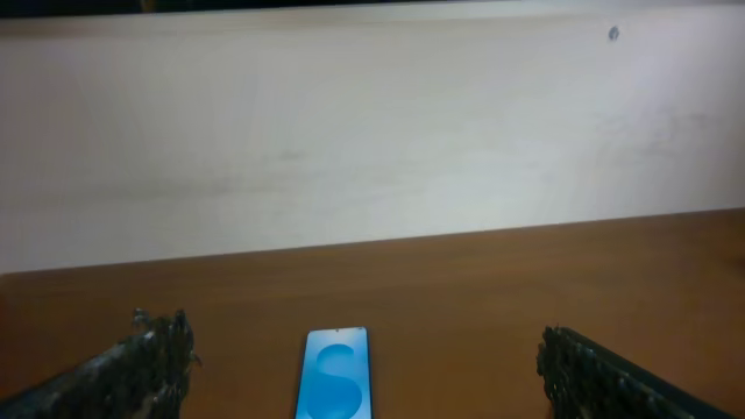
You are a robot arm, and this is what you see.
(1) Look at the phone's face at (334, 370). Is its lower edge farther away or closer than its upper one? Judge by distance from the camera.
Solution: Closer.
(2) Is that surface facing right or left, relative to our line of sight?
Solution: Left.
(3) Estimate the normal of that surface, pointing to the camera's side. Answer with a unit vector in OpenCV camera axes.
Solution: x=-0.07, y=-0.91, z=-0.41
